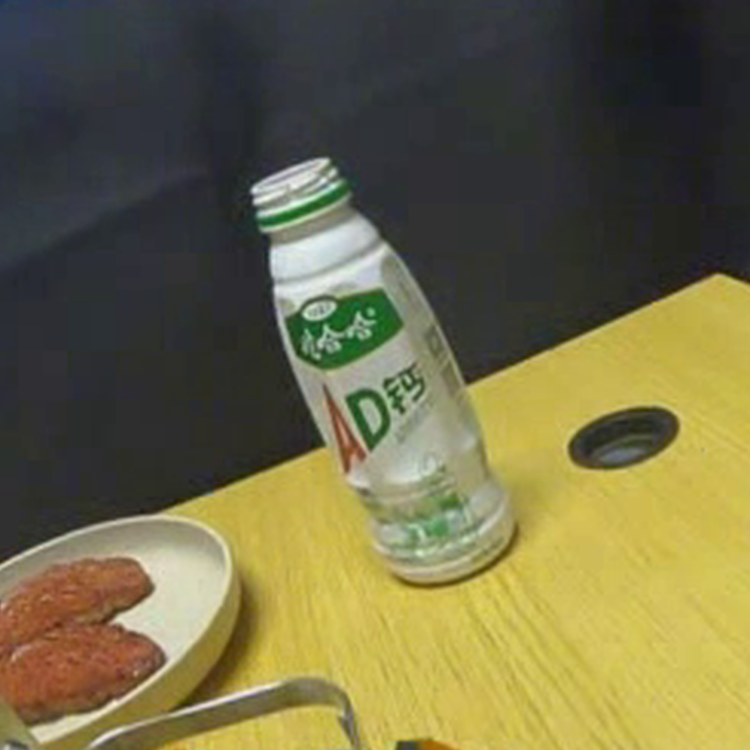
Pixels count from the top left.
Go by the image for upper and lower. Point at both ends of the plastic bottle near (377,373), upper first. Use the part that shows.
(292,166) and (459,580)
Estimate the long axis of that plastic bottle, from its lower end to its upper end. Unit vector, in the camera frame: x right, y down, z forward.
x=-0.32, y=-0.91, z=-0.27
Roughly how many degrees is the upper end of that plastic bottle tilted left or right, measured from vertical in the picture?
Left by 22°
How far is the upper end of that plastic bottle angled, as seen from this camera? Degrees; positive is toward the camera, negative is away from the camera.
16
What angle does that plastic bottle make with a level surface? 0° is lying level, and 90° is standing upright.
85°
